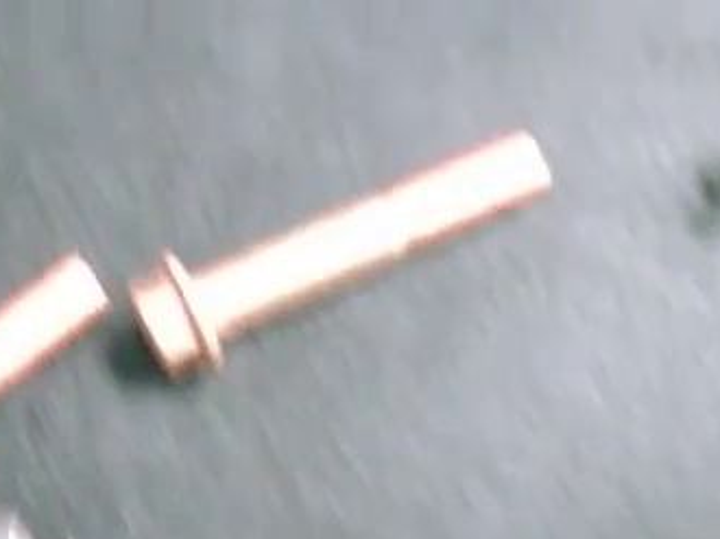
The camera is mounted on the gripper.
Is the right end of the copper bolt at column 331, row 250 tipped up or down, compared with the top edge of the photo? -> Up
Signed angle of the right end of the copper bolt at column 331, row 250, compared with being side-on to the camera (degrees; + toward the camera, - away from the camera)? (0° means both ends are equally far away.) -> -16
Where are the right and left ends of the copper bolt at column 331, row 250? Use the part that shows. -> column 543, row 153 and column 144, row 335
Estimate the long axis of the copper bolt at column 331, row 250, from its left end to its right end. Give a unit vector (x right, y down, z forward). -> [0.88, -0.38, 0.28]
